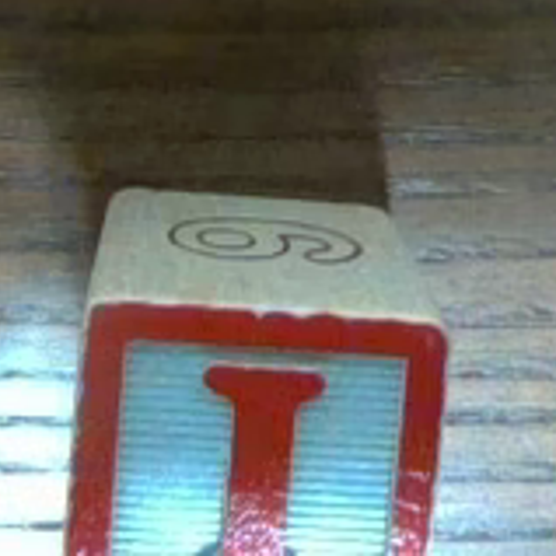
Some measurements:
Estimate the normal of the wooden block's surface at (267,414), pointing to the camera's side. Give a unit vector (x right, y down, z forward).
[0.07, 0.35, -0.93]

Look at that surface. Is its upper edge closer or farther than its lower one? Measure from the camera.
closer

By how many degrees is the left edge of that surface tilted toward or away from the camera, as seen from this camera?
4° toward

